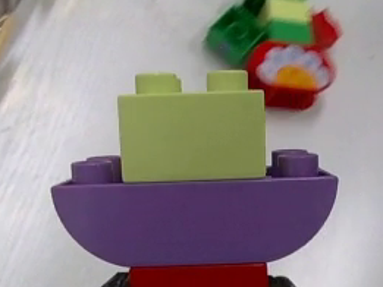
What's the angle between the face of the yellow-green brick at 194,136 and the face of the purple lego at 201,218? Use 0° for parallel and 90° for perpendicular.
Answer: 3°
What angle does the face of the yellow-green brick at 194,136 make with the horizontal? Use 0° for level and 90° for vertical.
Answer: 32°
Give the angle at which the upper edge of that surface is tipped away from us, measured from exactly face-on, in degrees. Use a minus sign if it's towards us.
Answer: -3
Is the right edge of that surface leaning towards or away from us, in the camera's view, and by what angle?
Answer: 3° towards us
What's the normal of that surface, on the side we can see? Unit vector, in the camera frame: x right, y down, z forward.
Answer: (-0.05, 0.07, -1.00)
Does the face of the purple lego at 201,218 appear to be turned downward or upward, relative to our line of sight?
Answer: downward
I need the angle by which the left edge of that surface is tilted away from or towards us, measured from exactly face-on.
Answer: 1° away from us
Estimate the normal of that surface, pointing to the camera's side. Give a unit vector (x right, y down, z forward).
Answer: (-0.04, 0.11, -0.99)
